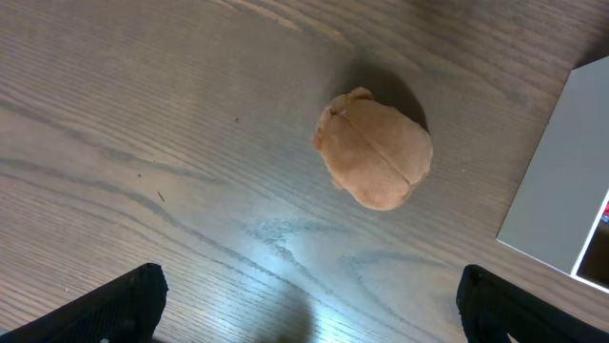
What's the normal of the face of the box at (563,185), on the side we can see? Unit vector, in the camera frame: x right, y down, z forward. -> [-0.92, -0.36, 0.14]
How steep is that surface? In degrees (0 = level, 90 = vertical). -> 87°.
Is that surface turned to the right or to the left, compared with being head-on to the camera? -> Left.
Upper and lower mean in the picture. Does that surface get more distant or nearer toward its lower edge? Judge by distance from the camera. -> Nearer.
